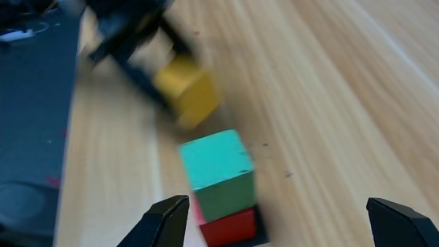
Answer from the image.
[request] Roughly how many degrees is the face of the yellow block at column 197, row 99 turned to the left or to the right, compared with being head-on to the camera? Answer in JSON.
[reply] {"direction": "right", "degrees": 42}
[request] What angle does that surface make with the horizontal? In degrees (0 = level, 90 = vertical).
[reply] 85°
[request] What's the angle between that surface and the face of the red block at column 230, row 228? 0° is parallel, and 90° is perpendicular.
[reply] 34°
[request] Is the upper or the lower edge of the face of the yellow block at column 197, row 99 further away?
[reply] lower
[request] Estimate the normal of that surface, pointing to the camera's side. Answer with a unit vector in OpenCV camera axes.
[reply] [0.69, 0.32, -0.65]
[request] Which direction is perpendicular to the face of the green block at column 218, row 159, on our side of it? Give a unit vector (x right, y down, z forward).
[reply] [-0.16, -0.74, -0.65]
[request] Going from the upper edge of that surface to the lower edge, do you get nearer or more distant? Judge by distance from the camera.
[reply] nearer
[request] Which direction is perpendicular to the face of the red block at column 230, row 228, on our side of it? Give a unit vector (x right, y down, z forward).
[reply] [0.19, 0.61, -0.77]
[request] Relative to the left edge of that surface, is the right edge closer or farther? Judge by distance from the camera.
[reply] farther
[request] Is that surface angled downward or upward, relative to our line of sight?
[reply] down
